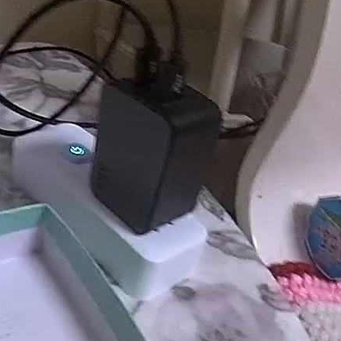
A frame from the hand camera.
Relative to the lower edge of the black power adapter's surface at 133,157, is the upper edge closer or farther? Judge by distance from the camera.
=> Closer
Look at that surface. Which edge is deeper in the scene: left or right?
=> Left
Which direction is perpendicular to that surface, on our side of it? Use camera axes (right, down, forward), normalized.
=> (-0.62, 0.29, -0.73)
